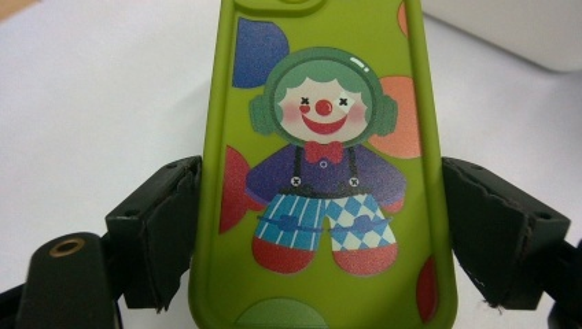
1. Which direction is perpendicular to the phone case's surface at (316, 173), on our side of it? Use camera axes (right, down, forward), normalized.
[0.00, -0.28, -0.96]
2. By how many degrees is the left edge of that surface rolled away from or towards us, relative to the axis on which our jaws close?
0°
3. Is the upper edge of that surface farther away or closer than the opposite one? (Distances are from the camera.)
Farther away
